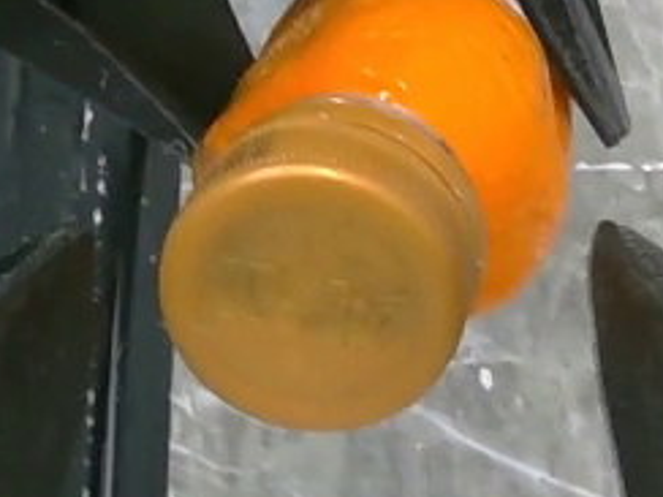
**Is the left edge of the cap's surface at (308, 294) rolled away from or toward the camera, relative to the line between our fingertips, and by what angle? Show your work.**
Normal (right, down, forward): [-0.17, 0.47, -0.87]
Line between the fingertips: [1.00, 0.00, -0.06]
Result: Away by 7°

